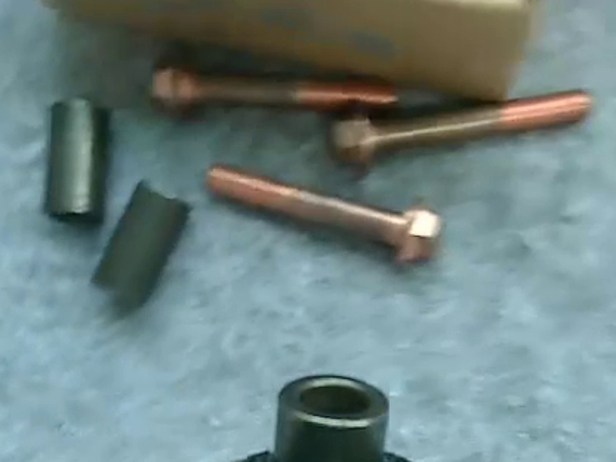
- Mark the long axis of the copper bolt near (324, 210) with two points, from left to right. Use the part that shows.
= (207, 176) and (438, 243)
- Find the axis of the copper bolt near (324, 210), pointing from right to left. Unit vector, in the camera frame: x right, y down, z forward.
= (-0.90, -0.26, 0.35)
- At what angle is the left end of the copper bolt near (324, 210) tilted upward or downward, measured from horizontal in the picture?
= up by 16 degrees
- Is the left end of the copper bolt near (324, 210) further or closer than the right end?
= further
